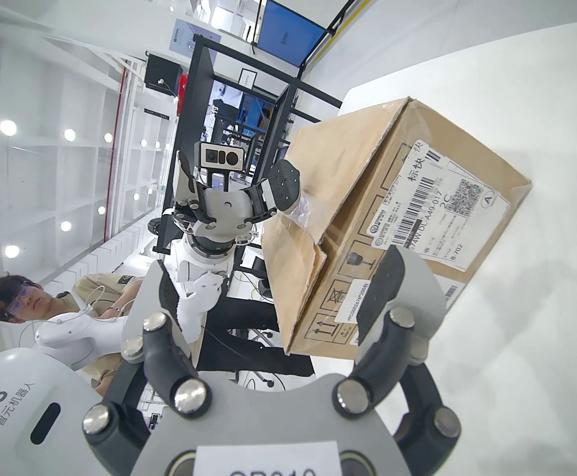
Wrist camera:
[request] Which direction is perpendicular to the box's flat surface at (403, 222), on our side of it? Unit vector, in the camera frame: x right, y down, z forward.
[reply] x=0.15, y=0.42, z=-0.90
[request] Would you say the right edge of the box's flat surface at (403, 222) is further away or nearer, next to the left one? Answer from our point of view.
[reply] further away
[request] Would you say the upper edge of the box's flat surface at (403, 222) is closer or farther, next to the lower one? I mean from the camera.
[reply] closer
